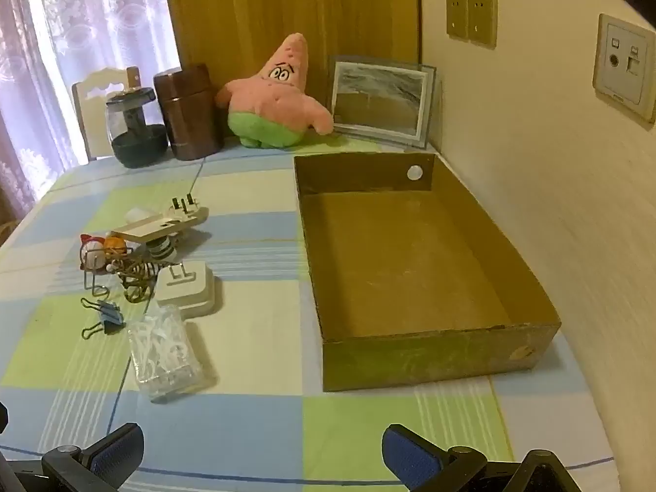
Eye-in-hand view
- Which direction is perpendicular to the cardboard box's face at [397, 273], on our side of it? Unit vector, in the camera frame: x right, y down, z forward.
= x=-0.01, y=-0.80, z=-0.60
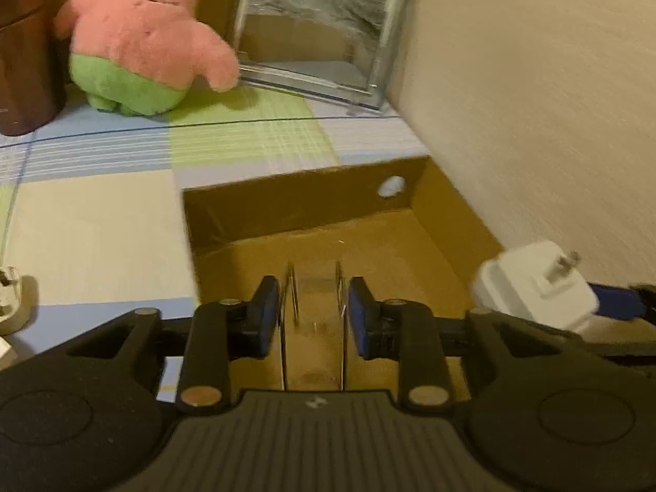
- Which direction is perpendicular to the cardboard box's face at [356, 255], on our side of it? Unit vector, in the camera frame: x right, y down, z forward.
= x=0.18, y=-0.60, z=-0.78
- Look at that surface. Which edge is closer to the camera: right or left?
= the left edge
